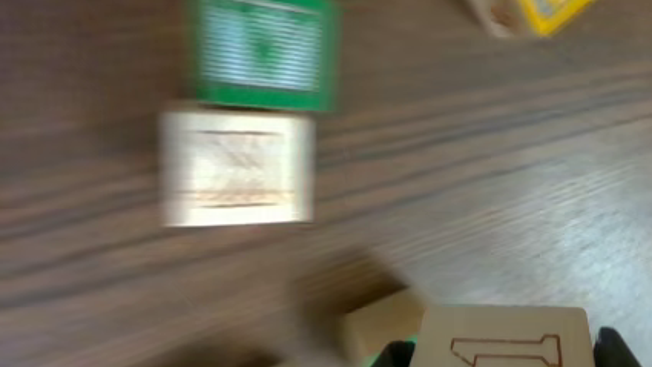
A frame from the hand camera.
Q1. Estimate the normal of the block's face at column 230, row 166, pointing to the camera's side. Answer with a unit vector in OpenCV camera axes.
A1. [0.21, 0.25, -0.95]

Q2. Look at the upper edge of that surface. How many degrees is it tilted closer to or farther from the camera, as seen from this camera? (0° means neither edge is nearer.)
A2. 13 degrees closer

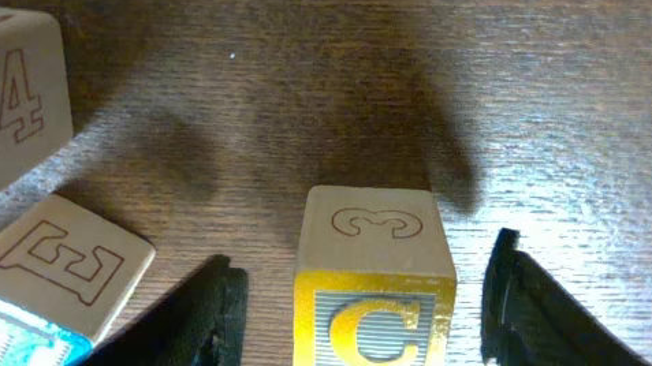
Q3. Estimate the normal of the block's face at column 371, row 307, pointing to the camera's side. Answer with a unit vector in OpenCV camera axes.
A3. [-0.05, 0.44, -0.90]

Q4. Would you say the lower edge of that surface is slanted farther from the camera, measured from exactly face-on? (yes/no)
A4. yes

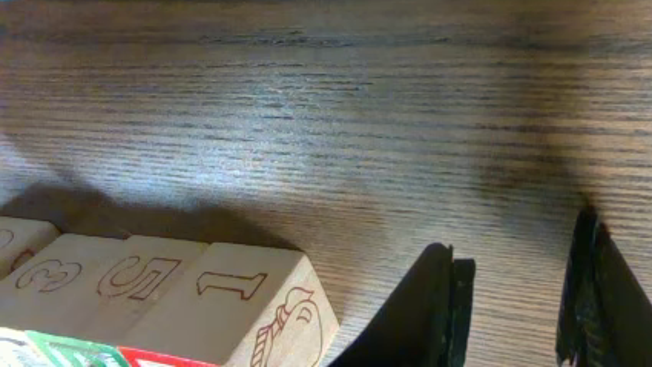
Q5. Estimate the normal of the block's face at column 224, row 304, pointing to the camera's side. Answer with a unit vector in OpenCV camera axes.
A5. [-0.31, -0.75, -0.59]

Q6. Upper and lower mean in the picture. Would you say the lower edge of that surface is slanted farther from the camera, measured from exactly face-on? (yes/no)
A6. no

